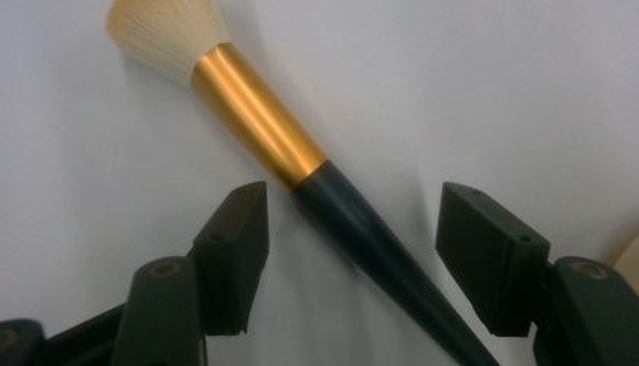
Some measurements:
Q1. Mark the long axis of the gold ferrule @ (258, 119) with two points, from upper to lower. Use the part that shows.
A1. (203, 55) and (306, 175)

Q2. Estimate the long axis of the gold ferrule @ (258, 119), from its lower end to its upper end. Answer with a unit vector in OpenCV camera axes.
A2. [-0.65, -0.76, -0.06]

